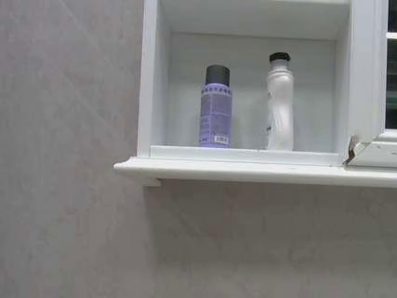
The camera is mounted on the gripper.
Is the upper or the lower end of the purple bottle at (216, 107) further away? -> Upper.
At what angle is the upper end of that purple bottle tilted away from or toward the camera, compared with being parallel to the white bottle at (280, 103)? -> Away by 1 degree.
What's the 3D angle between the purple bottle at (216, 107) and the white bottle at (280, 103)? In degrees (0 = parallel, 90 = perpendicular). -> 4 degrees.
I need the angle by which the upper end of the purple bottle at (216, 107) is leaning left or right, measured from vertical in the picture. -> Right by 4 degrees.
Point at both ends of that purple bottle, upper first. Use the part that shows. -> (219, 65) and (213, 147)
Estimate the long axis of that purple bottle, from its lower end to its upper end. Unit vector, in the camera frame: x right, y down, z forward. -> x=0.09, y=-0.96, z=0.28
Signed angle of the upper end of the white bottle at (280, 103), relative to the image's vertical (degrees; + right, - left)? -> 0
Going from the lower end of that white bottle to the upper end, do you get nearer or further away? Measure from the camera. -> Further away.
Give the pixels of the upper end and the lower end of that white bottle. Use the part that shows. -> (280, 52) and (281, 150)
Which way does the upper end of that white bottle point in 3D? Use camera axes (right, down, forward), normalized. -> x=0.03, y=-0.96, z=0.27
